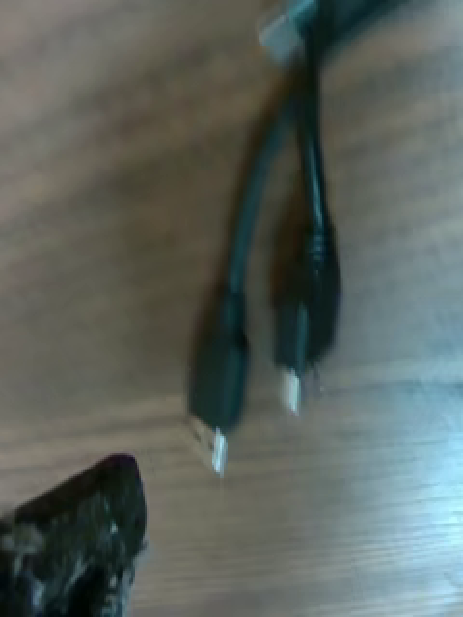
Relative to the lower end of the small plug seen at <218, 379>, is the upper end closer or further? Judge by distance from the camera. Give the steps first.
Ends: upper <229, 291>; lower <206, 473>
Axis, lower to upper (right, down, forward): [0.10, -0.85, -0.51]
Result: closer

